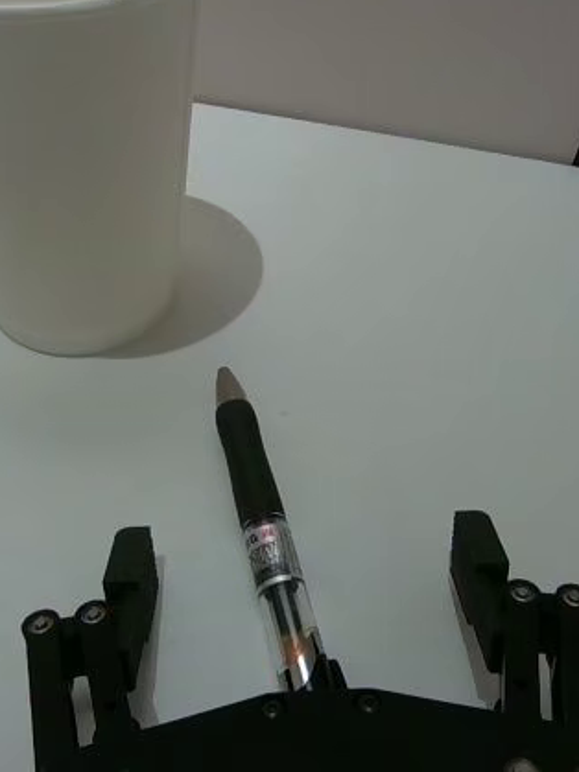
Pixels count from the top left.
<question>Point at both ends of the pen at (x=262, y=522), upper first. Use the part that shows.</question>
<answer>(x=219, y=368) and (x=308, y=691)</answer>
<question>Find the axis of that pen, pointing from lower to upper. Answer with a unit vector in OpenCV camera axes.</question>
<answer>x=-0.26, y=-0.74, z=0.62</answer>
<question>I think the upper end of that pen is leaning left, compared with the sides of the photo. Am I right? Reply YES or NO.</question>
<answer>YES</answer>
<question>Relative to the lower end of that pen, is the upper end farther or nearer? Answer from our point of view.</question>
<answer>Farther.</answer>
